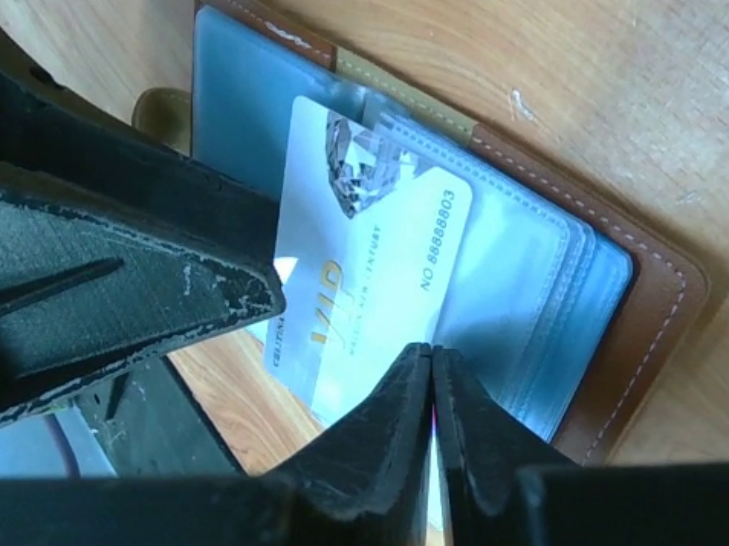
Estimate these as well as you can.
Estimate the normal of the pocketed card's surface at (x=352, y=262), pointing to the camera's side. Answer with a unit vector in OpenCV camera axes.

[-0.65, 0.28, -0.70]

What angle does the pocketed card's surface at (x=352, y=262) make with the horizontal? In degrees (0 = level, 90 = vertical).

6°.

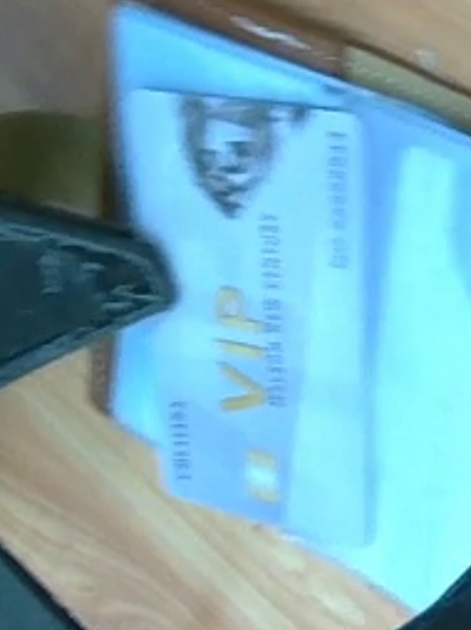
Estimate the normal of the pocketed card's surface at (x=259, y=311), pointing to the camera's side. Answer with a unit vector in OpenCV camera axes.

[-0.68, 0.24, -0.70]

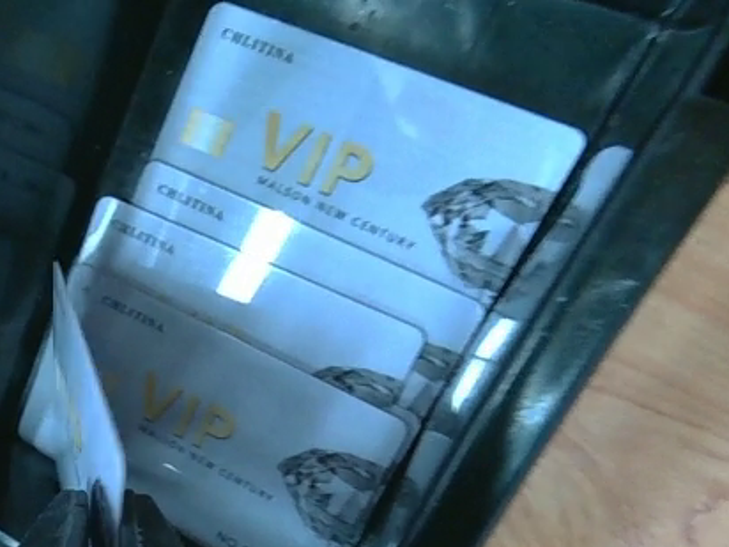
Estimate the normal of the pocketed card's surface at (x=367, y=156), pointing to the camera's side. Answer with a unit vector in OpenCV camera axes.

[-0.11, -0.04, -0.99]

